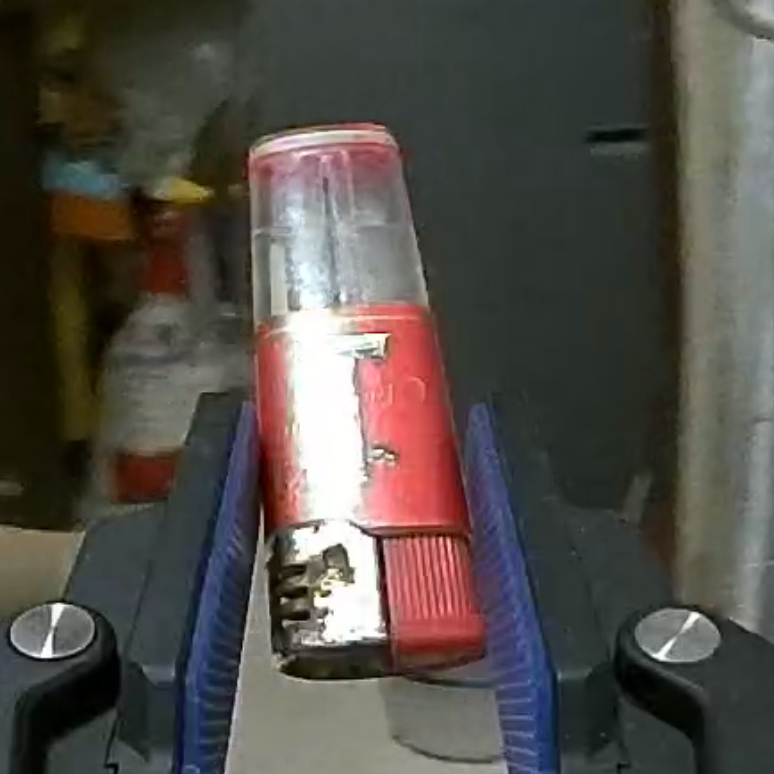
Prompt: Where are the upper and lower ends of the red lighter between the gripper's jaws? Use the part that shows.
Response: 319,126 and 387,678

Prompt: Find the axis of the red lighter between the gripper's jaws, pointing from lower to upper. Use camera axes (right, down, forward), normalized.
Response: [-0.12, -0.82, 0.56]

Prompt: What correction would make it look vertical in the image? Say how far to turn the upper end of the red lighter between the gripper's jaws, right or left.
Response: Turn it right by 7 degrees

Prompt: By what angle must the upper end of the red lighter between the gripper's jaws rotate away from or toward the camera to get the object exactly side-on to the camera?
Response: Turn it toward the camera by 36 degrees

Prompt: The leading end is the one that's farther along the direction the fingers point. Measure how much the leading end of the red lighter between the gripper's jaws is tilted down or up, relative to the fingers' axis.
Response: Up by 28 degrees

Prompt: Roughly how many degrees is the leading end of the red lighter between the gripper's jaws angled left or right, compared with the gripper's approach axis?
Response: Left by 6 degrees

